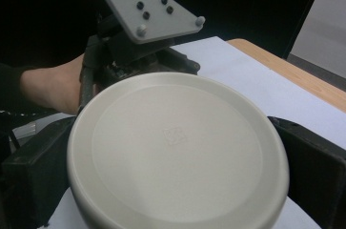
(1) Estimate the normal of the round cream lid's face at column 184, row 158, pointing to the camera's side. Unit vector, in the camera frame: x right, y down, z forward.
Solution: x=0.11, y=-0.65, z=-0.76
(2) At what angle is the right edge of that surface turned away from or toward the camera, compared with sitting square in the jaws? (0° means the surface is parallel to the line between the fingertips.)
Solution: 1 degree away from the camera
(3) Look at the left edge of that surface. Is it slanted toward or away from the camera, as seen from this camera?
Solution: Toward the camera
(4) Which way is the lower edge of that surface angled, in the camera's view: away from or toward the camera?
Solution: Toward the camera
